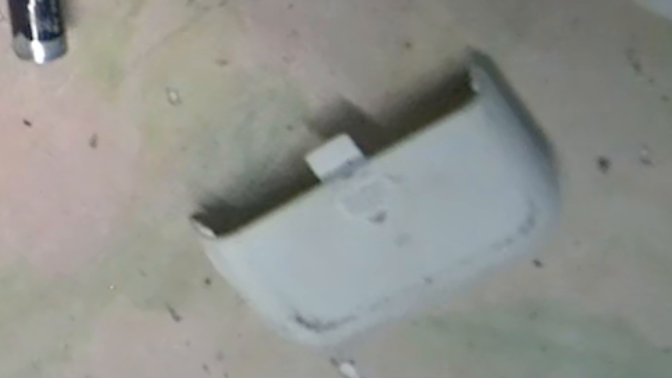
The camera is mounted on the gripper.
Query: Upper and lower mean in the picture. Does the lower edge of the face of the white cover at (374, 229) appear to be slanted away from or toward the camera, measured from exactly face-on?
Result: away from the camera
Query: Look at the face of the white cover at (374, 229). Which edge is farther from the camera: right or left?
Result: the right edge
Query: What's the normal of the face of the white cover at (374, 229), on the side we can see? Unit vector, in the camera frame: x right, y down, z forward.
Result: (0.35, 0.52, -0.78)
